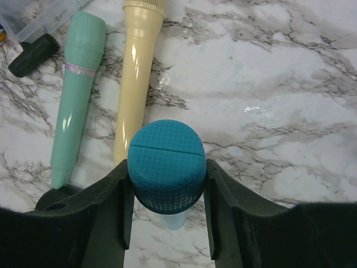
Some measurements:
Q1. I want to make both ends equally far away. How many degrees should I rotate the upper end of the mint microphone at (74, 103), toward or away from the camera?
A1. Turn it 15 degrees away from the camera.

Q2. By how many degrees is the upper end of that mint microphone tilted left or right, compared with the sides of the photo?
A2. 11 degrees right.

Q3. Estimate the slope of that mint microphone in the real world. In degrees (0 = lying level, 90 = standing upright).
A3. 4 degrees.

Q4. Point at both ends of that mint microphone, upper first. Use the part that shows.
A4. (91, 14) and (58, 189)

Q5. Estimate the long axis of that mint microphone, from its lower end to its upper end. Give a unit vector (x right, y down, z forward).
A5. x=0.30, y=-0.92, z=-0.24

